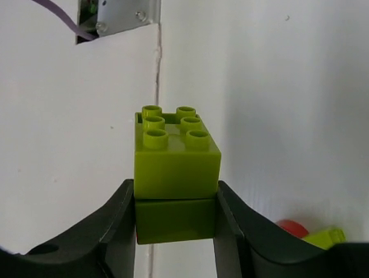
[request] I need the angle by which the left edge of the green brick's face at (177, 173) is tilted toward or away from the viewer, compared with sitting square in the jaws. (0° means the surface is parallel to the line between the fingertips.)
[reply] toward by 6 degrees
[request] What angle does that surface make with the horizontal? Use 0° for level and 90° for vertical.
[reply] 47 degrees
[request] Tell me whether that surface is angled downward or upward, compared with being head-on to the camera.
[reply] down
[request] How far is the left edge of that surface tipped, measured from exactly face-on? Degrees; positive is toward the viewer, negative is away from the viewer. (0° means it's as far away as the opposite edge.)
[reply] 7
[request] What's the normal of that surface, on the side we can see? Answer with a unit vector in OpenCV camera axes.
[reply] [0.12, 0.37, -0.92]
